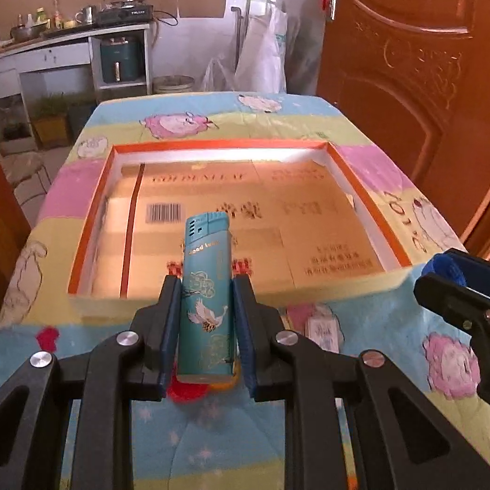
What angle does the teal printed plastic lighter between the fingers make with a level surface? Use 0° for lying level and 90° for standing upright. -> 9 degrees
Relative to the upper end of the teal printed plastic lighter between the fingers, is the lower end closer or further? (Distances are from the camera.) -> closer
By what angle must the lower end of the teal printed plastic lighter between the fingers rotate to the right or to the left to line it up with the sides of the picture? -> turn it right by 1 degree
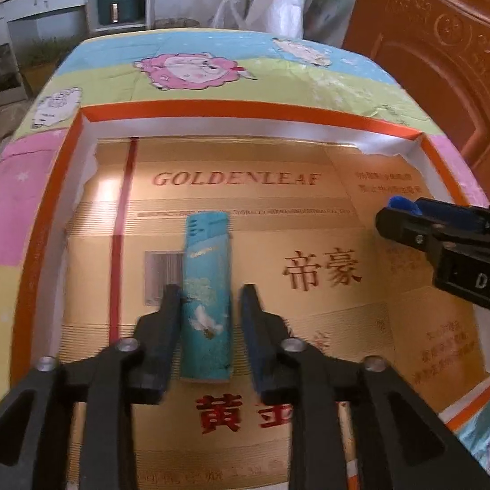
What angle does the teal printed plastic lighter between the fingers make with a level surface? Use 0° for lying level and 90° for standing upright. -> 6 degrees
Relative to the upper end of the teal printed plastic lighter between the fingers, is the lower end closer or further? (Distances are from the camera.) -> closer
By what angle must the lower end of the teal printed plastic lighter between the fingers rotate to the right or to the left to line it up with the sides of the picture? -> 0 degrees
